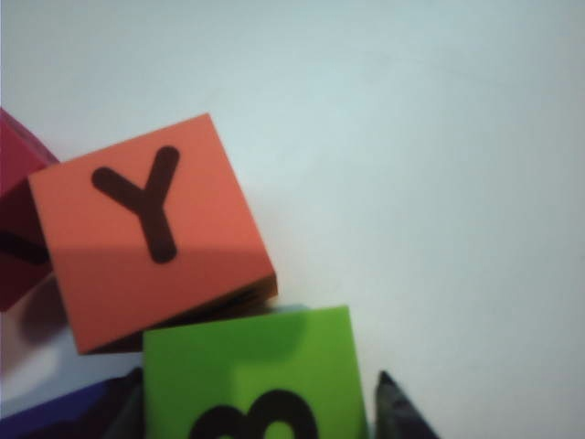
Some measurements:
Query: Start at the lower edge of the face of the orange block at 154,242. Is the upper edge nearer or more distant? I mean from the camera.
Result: More distant.
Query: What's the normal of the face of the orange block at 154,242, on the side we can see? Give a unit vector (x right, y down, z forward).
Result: [0.03, -0.27, -0.96]
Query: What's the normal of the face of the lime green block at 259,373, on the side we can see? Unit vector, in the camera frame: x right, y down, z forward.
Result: [-0.01, -0.30, -0.95]
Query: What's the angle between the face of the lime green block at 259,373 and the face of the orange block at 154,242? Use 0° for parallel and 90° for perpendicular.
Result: 3°.
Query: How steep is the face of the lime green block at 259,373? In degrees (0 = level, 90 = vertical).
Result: 3°.
